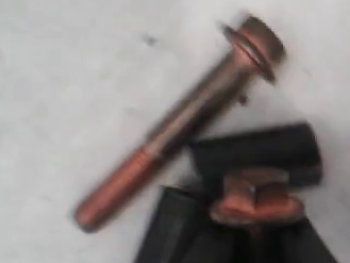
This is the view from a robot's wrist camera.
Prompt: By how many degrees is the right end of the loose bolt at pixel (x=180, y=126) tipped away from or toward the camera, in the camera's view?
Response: 1 deg toward

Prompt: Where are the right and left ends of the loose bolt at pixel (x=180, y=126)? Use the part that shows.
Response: (x=274, y=32) and (x=79, y=227)

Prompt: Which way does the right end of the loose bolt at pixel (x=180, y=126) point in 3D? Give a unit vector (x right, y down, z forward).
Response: x=0.70, y=-0.71, z=-0.03

